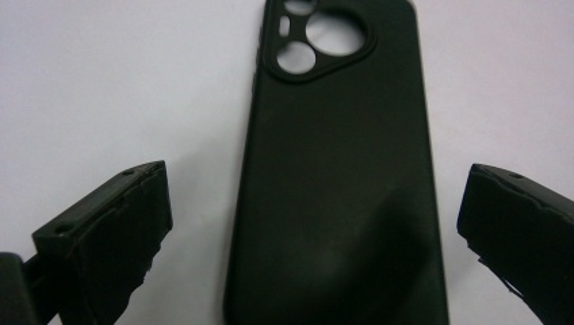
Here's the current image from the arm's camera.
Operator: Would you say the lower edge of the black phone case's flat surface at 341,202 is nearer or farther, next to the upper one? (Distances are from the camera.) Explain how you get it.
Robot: Normal (right, down, forward): [0.06, -0.31, -0.95]
Result: nearer
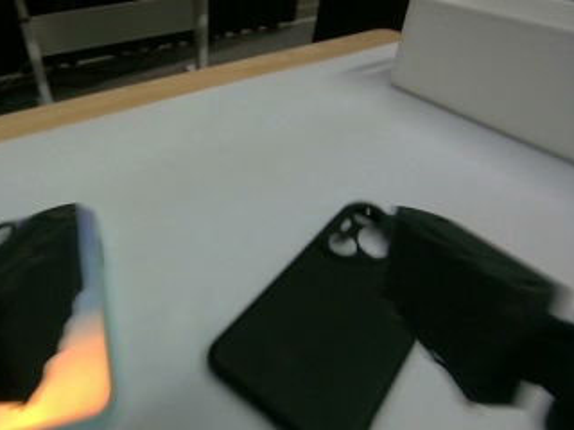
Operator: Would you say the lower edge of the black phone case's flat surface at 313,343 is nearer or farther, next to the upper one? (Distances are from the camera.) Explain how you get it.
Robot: Normal (right, down, forward): [0.15, -0.74, -0.66]
Result: nearer
